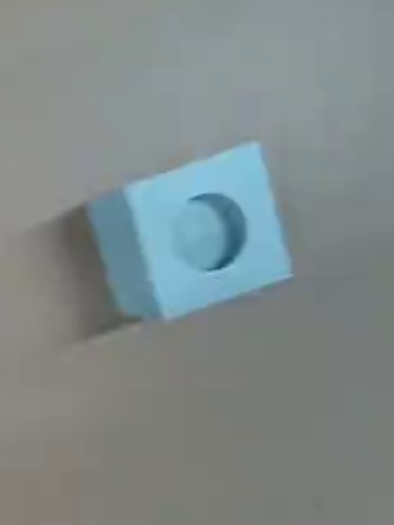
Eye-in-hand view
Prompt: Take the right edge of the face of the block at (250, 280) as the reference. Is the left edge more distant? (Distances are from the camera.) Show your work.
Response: Normal (right, down, forward): x=0.44, y=0.00, z=-0.90
Result: No.

